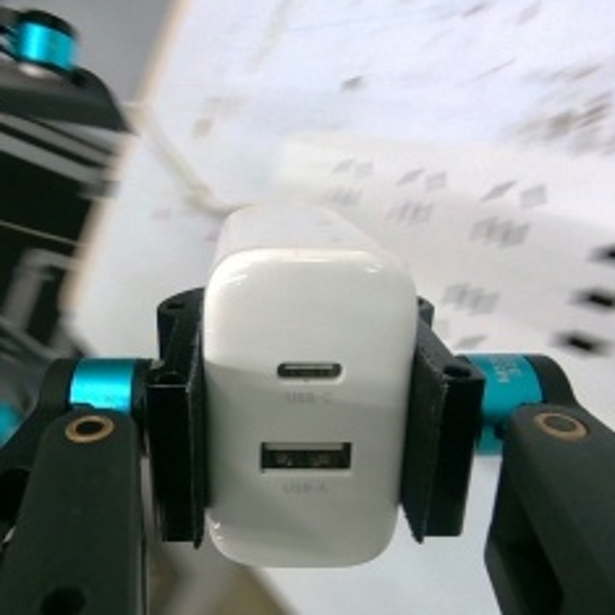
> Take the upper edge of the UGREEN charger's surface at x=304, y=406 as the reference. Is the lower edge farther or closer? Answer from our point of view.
farther
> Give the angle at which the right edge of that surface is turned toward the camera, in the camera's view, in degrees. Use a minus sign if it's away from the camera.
-6
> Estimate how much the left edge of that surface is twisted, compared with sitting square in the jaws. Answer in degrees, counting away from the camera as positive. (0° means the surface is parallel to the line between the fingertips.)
2
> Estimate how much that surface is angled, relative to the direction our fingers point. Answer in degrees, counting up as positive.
4
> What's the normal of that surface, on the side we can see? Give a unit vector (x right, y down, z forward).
[0.11, 0.25, -0.96]
